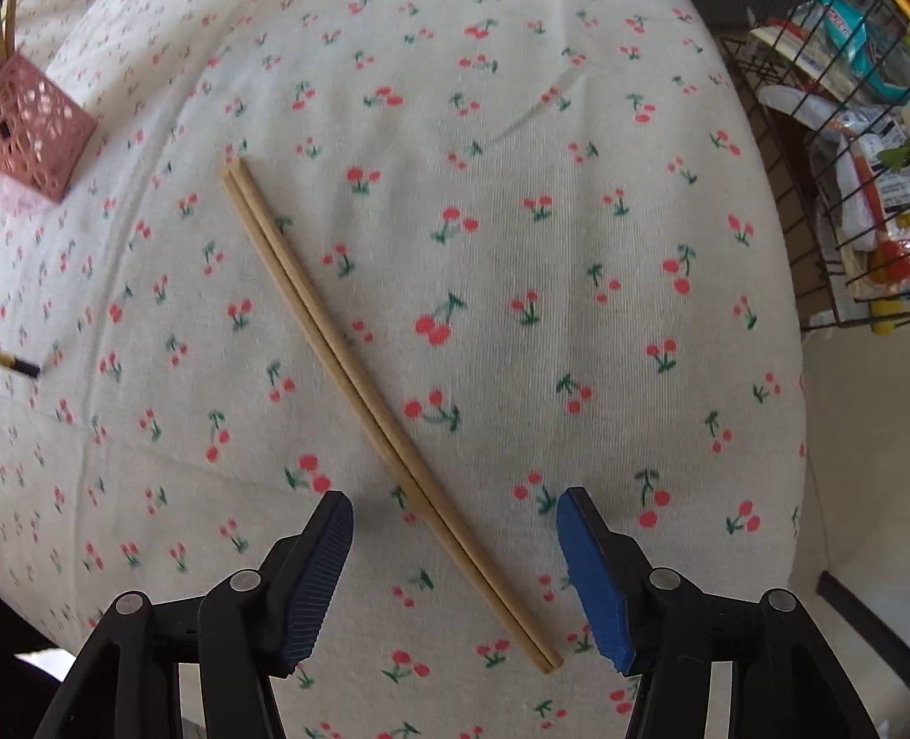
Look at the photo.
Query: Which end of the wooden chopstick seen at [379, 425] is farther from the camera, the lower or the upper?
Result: Upper
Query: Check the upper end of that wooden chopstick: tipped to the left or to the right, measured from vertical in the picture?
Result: Left
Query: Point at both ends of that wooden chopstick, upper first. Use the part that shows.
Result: [229, 165] and [556, 667]
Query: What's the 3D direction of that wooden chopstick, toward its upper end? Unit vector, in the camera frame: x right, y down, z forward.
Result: x=-0.57, y=-0.80, z=0.18
